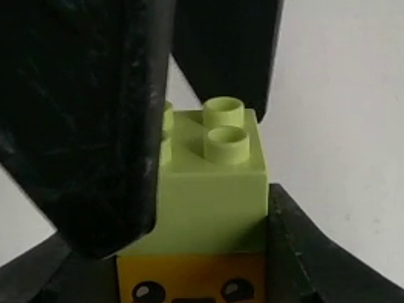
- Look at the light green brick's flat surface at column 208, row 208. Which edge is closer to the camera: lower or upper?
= the upper edge
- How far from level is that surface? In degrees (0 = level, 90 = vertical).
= 46°
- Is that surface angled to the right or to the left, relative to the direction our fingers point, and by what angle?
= 3° to the right
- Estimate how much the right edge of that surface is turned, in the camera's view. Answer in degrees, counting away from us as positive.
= 2
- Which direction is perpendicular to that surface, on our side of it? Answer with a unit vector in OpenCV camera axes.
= (0.02, 0.45, -0.89)
